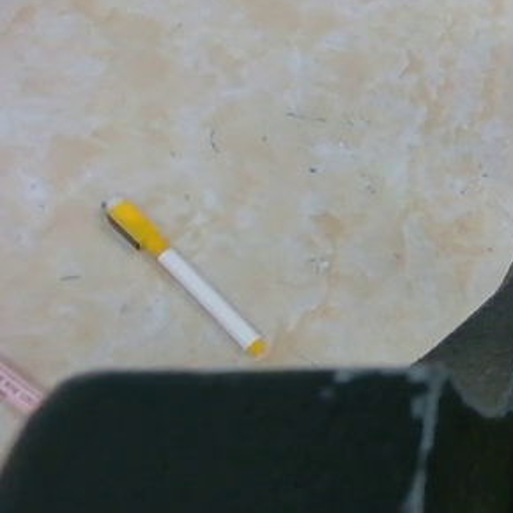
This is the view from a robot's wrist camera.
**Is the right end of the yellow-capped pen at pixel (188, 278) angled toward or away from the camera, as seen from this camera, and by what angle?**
18 degrees toward

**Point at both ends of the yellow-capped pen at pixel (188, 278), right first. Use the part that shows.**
(264, 352) and (108, 199)

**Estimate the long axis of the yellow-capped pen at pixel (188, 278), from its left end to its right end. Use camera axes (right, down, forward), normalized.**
(0.66, 0.70, -0.27)

